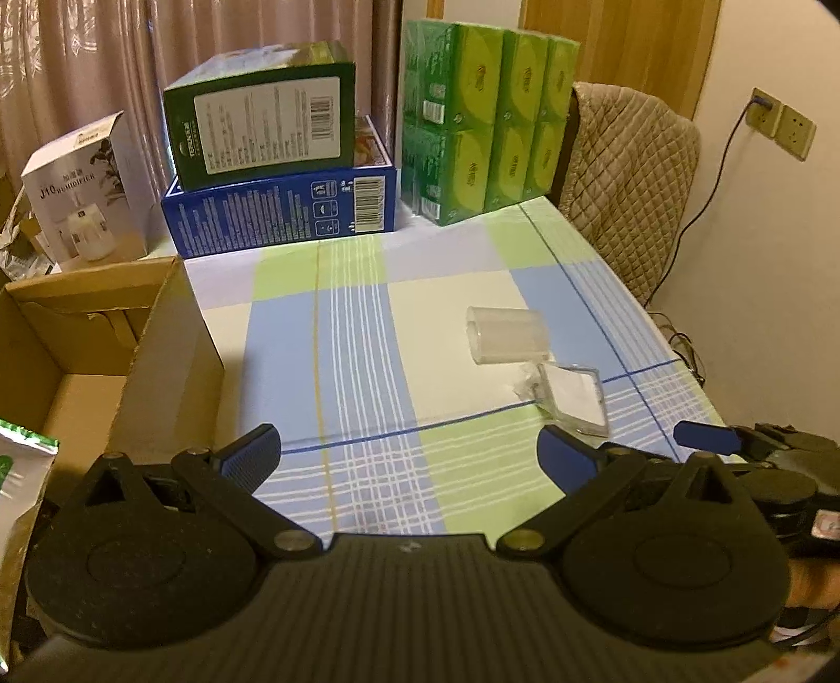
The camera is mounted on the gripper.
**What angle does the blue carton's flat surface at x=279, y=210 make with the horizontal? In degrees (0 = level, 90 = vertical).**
89°

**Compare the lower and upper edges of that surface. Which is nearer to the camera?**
the upper edge

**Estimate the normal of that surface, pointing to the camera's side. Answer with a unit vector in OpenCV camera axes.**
x=0.25, y=0.74, z=-0.63

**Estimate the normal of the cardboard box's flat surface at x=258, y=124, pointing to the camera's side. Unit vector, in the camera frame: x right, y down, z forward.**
x=0.24, y=0.75, z=-0.61

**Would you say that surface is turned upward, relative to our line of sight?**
no

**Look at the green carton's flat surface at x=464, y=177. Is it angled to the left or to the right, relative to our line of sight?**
to the right

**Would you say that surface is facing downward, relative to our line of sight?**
yes

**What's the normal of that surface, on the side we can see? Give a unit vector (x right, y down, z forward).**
x=0.58, y=0.61, z=-0.54

